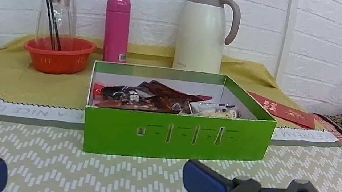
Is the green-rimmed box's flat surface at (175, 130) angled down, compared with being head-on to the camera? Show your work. Normal (right, down, forward): [0.19, 0.39, -0.90]
Result: yes
